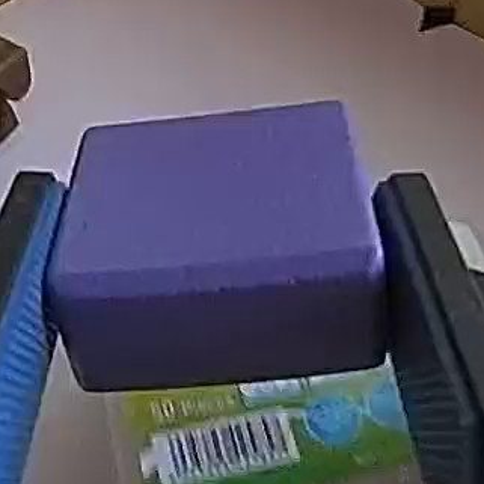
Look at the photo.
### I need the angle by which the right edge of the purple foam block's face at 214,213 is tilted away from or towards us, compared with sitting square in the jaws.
7° towards

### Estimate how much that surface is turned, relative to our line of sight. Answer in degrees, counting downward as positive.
-51

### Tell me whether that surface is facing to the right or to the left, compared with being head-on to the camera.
Left

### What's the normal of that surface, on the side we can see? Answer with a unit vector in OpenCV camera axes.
[-0.10, -0.75, -0.65]

